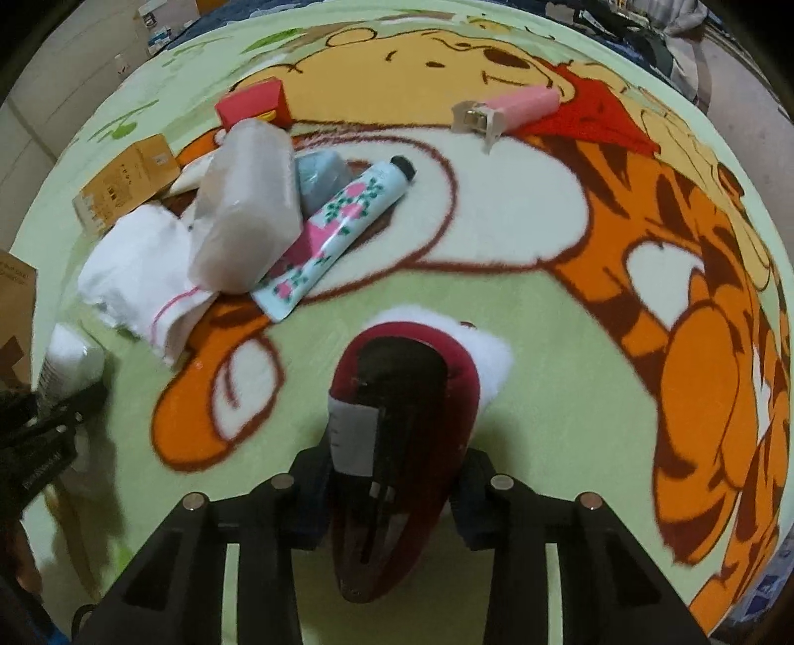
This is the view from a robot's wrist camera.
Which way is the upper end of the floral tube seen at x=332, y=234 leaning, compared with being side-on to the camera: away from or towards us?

away

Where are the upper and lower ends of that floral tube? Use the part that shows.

x=407, y=159 and x=265, y=316

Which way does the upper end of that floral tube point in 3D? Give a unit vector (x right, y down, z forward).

(0.61, -0.78, 0.15)

